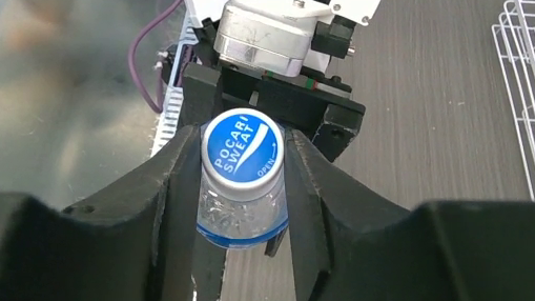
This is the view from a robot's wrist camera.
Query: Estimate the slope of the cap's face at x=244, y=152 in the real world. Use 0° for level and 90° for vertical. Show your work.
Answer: Normal (right, down, forward): x=0.06, y=-0.22, z=-0.97
Up: x=0.05, y=-0.30, z=-0.95
Result: 5 deg
